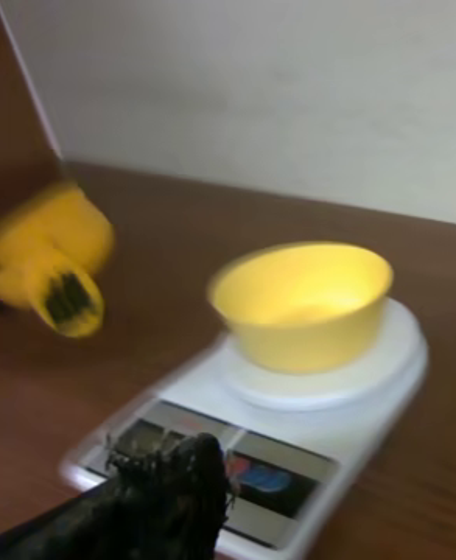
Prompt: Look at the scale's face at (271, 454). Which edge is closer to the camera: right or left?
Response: Right

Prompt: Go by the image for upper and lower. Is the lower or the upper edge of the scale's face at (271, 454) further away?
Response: Upper

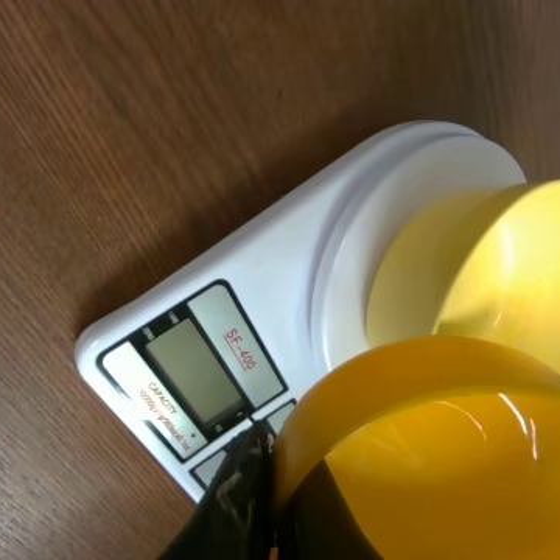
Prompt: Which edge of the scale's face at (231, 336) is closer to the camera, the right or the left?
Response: Left

